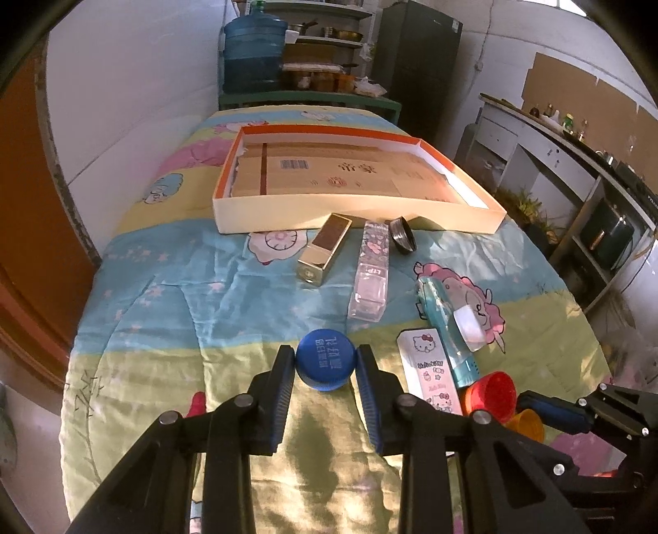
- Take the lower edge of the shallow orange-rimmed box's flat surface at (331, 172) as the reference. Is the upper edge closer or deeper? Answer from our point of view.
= Deeper.
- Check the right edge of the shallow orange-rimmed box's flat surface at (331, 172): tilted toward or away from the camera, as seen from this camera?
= Away from the camera.
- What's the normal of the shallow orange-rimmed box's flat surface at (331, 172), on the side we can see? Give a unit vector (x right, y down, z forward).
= (0.13, -0.70, -0.70)
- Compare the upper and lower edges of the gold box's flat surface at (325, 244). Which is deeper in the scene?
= The upper edge.
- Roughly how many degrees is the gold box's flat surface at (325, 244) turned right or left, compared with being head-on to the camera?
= Right by 12 degrees.
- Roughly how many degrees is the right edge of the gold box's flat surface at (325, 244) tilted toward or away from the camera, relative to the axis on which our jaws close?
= Away from the camera by 7 degrees.
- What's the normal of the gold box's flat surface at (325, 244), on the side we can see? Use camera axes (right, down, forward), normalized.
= (0.15, -0.65, -0.75)
